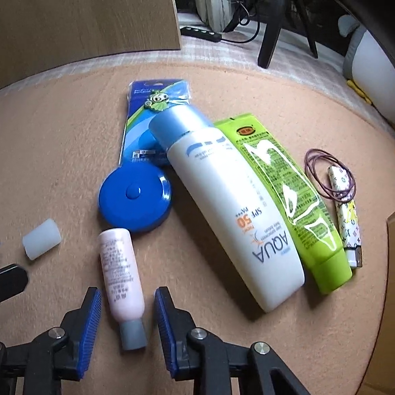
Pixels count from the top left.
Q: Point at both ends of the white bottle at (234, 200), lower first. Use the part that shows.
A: (284, 303) and (164, 108)
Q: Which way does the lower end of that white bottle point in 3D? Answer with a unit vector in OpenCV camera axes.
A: [0.51, 0.82, -0.27]
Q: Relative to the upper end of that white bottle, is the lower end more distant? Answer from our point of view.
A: No.
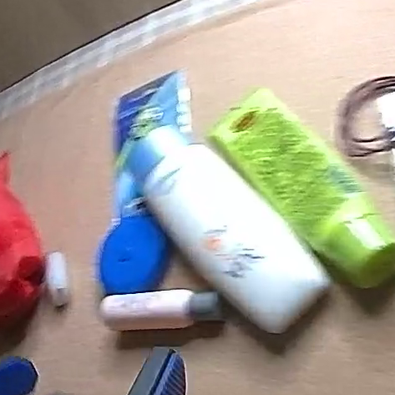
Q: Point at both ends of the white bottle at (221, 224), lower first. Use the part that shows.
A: (301, 315) and (143, 133)
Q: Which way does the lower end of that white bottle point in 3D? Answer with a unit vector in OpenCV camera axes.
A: [0.51, 0.60, -0.62]
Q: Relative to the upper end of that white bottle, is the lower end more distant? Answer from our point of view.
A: No.
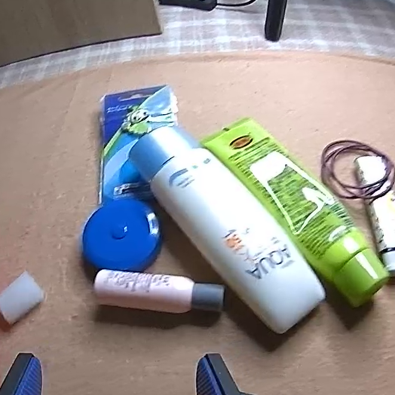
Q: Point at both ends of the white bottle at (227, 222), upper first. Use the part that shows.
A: (146, 132) and (302, 318)
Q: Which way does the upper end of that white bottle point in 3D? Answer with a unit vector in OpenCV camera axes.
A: [-0.60, -0.69, 0.41]
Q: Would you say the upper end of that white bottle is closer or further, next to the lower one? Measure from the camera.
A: Further.
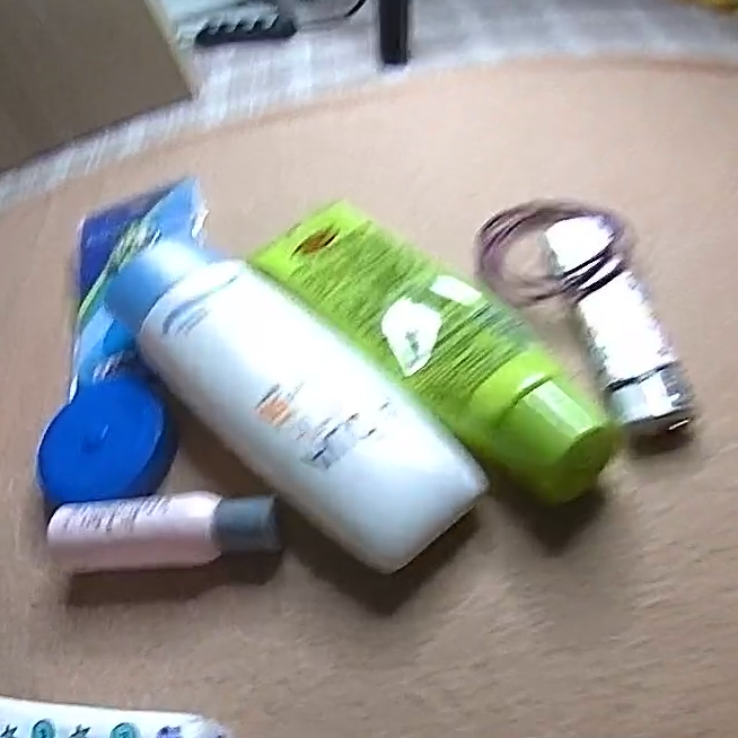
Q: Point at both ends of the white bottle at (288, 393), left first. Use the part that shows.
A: (129, 255) and (441, 539)
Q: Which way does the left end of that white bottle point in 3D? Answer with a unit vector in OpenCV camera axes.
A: [-0.67, -0.57, 0.49]
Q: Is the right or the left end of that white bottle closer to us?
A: The right end.
